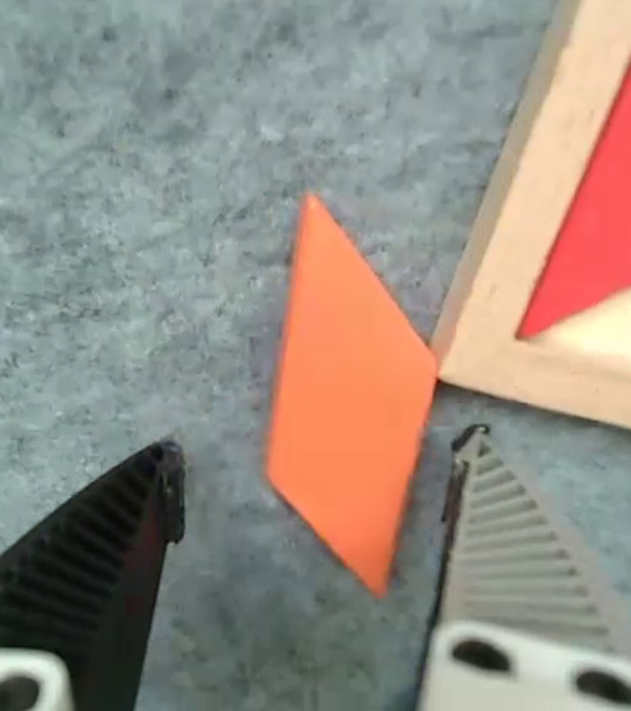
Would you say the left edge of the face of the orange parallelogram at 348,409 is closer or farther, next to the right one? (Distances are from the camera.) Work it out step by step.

Normal (right, down, forward): (0.09, 0.37, -0.93)
Result: Closer

